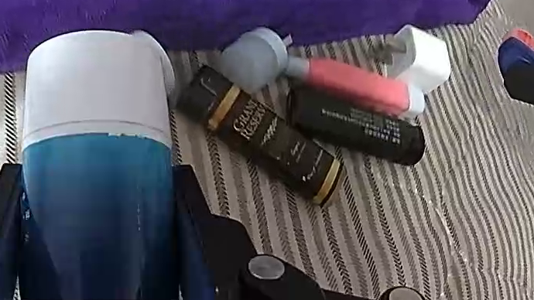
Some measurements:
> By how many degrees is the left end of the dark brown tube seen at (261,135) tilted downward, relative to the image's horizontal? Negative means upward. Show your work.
Ends: left (186,81); right (335,188)
Result: -36
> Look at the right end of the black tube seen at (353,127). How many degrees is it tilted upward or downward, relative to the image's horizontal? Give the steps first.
Ends: right (424,152); left (282,103)
Result: 19° down
